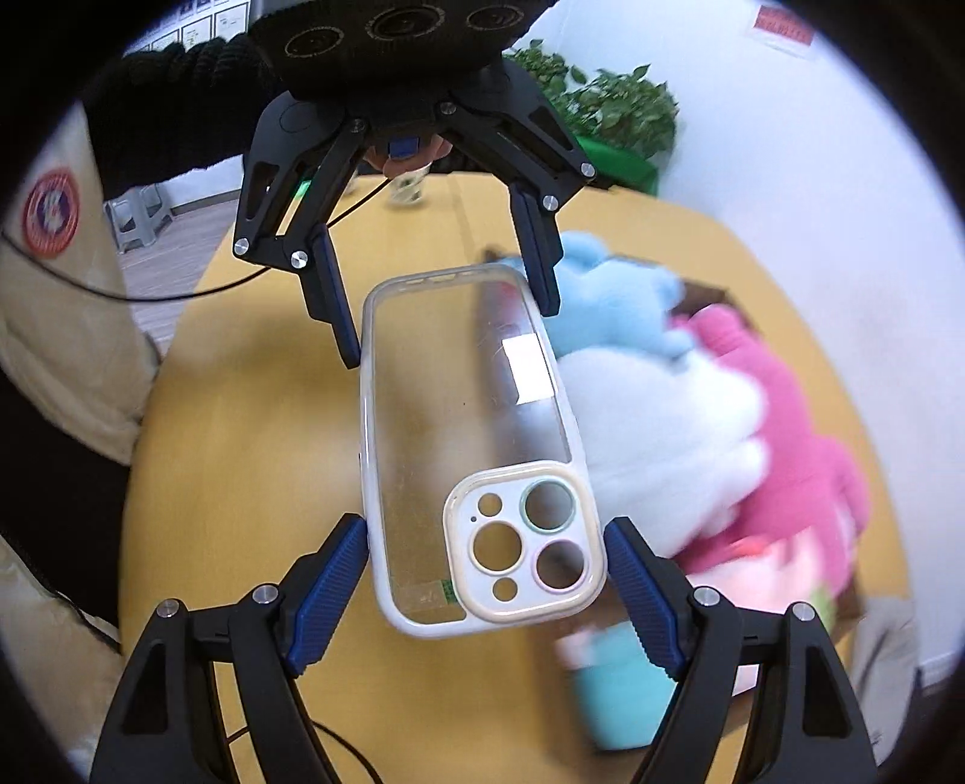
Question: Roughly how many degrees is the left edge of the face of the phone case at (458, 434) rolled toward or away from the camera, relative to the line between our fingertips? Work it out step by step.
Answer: Normal (right, down, forward): [-0.05, -0.49, -0.87]
Line between the fingertips: [1.00, 0.00, -0.01]
Result: Away by 2°

